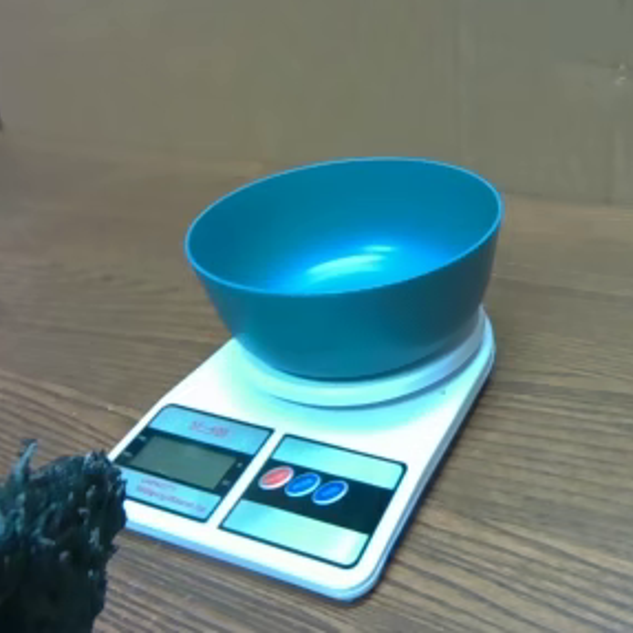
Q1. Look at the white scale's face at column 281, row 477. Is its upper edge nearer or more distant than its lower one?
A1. more distant

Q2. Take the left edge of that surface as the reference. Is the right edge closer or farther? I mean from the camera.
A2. closer

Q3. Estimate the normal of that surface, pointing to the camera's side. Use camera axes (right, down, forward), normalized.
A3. (-0.19, -0.78, -0.59)

